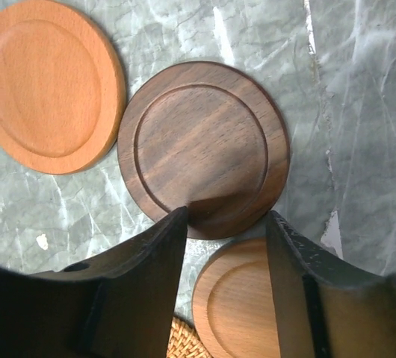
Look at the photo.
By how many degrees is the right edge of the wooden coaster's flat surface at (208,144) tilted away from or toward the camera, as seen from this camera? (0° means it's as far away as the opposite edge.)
toward the camera by 16°
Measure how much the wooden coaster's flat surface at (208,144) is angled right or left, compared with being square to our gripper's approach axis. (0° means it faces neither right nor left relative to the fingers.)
left by 12°
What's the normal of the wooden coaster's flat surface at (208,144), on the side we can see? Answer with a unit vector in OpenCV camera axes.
(-0.31, 0.20, -0.93)
